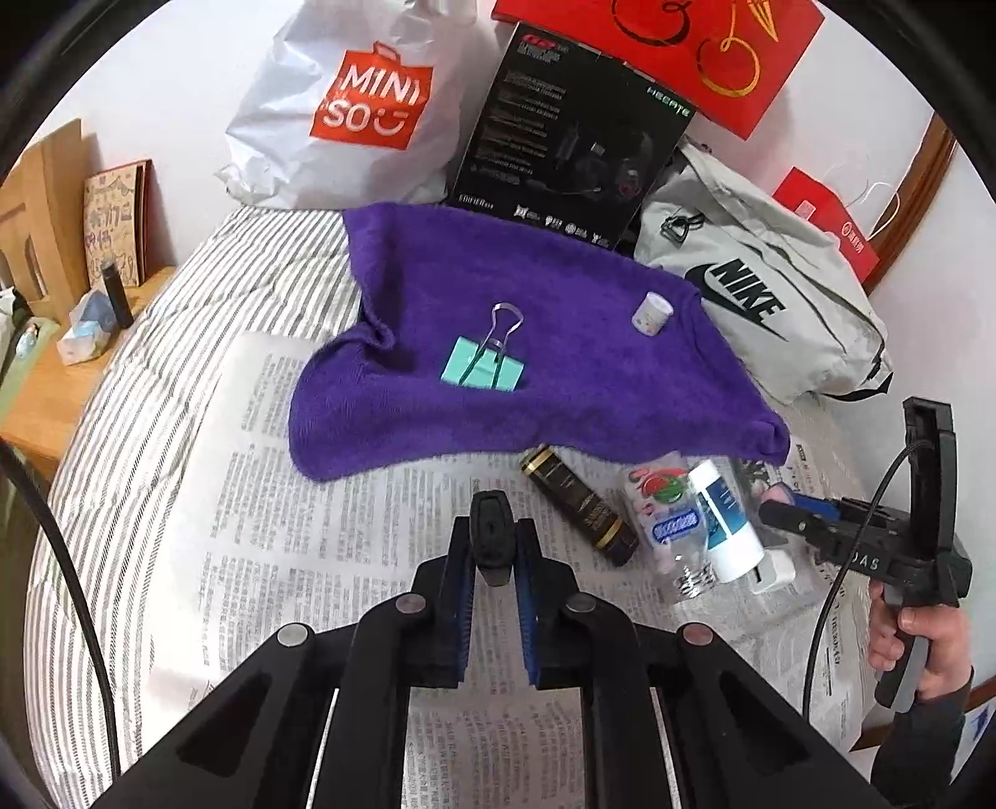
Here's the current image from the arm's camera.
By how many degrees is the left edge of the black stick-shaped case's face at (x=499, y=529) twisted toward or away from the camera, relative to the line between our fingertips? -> Away by 1 deg.
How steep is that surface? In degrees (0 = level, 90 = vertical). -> 23 deg.
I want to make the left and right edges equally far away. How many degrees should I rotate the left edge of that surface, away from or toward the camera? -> Turn it away from the camera by 1 deg.
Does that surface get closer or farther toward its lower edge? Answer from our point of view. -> Closer.
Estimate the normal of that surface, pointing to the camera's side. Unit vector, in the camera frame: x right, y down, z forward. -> x=0.00, y=-0.81, z=-0.58
